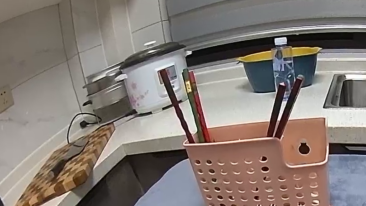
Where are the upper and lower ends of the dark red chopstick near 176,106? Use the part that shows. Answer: 161,69 and 192,143
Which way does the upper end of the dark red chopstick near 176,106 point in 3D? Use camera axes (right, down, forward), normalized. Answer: x=-0.40, y=-0.91, z=-0.09
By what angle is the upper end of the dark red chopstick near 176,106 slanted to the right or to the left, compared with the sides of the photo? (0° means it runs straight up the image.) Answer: 22° to the left
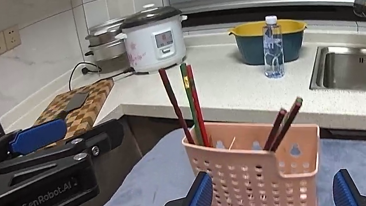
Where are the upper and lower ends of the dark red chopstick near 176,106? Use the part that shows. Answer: 160,68 and 192,144
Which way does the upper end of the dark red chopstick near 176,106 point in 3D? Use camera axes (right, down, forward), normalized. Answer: x=-0.37, y=-0.88, z=-0.29
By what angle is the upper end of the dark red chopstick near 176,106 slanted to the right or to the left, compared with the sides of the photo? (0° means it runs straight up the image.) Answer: 23° to the left
